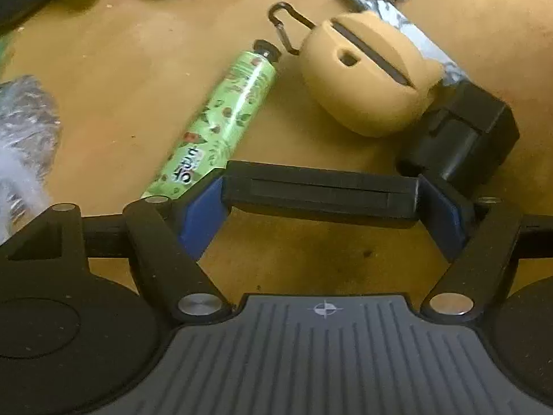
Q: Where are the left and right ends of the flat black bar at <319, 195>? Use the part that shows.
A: <219, 181> and <420, 205>
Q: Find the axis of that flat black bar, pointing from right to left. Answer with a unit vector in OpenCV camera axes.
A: x=-0.97, y=-0.13, z=0.22
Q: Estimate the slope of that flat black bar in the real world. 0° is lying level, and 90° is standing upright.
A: 3°
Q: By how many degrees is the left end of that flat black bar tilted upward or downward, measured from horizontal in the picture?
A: 7° up
